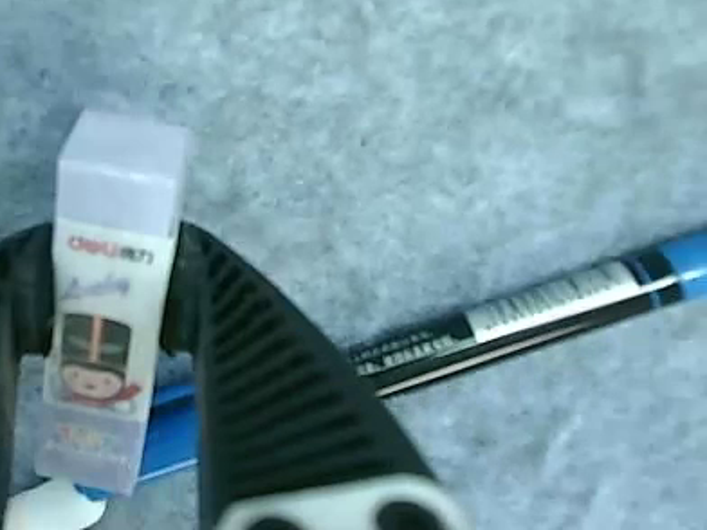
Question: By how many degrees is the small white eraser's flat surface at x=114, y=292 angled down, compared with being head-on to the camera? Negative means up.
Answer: 38

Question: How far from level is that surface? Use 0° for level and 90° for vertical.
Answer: 9 deg

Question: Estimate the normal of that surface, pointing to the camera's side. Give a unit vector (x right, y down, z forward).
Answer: x=0.03, y=0.57, z=-0.82

